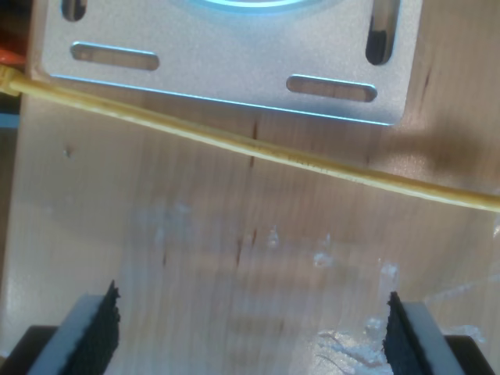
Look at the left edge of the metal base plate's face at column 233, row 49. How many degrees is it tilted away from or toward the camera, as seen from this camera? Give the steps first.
Normal (right, down, forward): x=-0.02, y=0.14, z=-0.99
Result: away by 3 degrees
